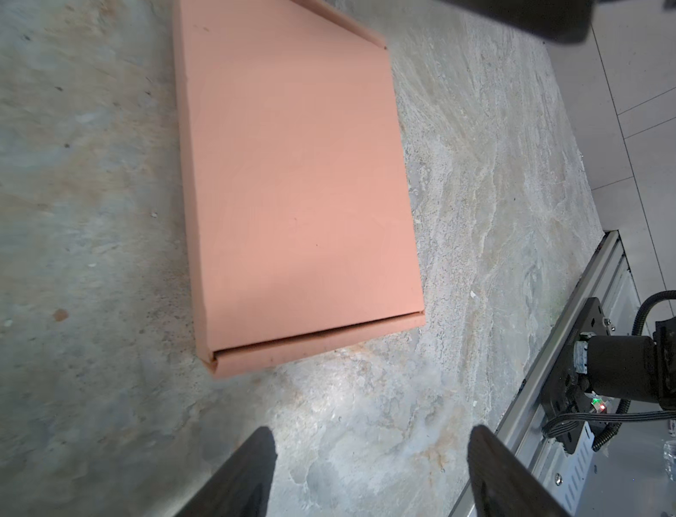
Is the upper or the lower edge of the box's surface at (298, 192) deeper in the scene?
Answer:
The upper edge
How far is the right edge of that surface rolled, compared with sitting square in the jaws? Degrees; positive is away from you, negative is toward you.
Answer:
35
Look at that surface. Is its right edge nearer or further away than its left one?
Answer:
Further away
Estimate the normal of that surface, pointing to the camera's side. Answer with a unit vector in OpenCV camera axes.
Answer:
x=0.49, y=-0.18, z=-0.85
